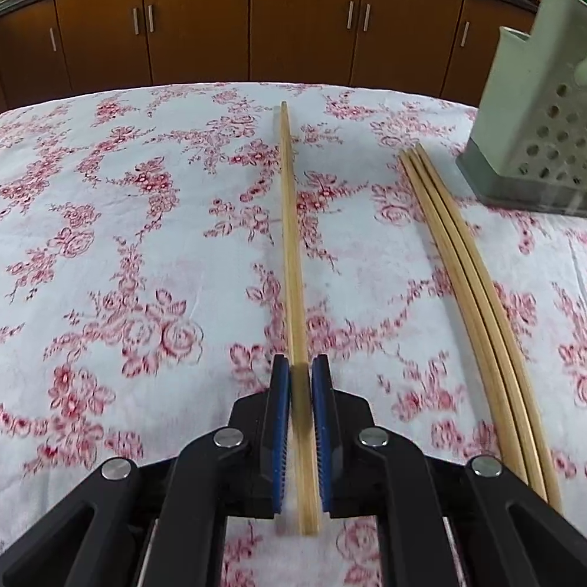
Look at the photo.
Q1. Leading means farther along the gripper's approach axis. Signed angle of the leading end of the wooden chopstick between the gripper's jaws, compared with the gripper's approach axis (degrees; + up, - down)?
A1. 36

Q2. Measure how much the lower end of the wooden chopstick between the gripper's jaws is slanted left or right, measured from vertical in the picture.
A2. 4 deg right.

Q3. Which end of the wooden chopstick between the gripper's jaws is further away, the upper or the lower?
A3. Upper.

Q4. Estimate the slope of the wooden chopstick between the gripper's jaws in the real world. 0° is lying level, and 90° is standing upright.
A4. 0 deg.

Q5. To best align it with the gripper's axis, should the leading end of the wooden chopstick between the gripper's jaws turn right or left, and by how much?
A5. Turn it 4 deg right.

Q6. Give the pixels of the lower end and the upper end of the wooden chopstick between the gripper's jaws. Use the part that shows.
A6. x=310, y=535 and x=283, y=101

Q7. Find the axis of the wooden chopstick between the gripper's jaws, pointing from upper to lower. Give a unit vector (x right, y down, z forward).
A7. [0.05, 0.81, -0.58]

